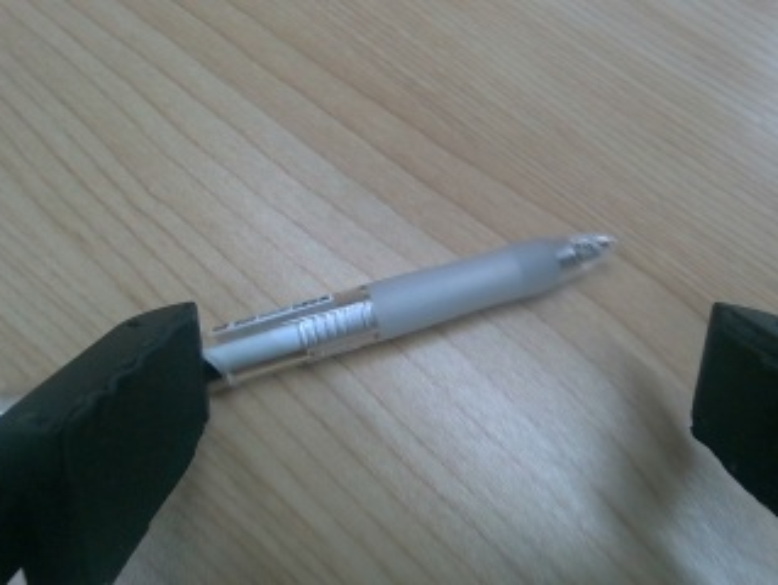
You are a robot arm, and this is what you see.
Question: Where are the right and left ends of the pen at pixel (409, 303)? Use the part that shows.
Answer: (614, 245) and (204, 361)

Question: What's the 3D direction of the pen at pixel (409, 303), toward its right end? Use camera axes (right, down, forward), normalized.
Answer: (0.96, -0.27, 0.11)

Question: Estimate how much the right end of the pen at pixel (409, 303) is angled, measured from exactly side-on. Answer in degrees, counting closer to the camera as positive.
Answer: -10

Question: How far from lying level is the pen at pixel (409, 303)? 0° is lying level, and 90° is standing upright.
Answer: 0 deg

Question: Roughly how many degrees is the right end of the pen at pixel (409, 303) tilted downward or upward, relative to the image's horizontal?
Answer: 16 deg up

